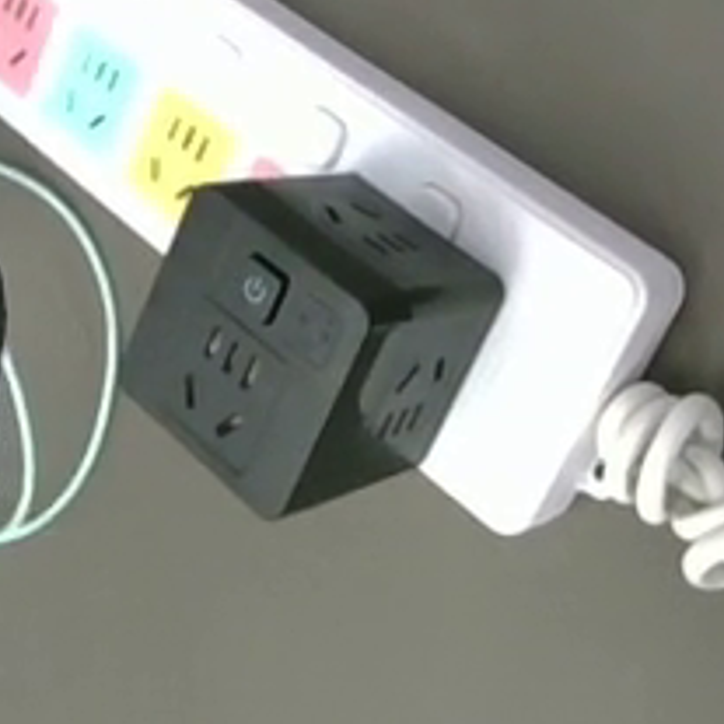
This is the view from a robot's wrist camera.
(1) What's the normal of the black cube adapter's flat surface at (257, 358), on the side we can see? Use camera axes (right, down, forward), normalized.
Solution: (-0.54, 0.17, -0.82)
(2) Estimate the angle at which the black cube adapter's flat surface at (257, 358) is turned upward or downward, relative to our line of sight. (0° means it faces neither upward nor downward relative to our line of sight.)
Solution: Downward by 12°
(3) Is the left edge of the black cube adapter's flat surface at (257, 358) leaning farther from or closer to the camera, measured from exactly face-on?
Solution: Farther from the camera
